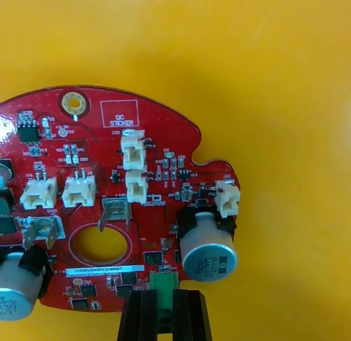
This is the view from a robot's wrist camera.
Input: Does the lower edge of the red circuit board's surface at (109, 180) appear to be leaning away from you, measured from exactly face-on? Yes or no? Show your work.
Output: Normal (right, down, forward): x=0.08, y=0.49, z=-0.87
Result: Yes.
